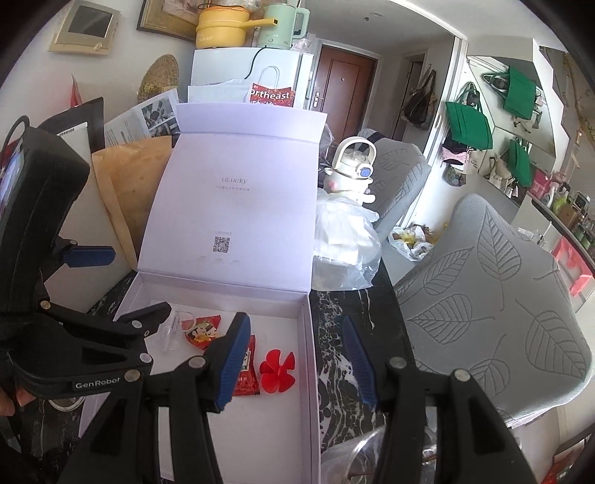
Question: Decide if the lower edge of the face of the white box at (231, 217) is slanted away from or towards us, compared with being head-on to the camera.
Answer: Towards

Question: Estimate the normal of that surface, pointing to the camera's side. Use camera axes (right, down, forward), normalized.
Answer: [0.15, -0.28, -0.95]

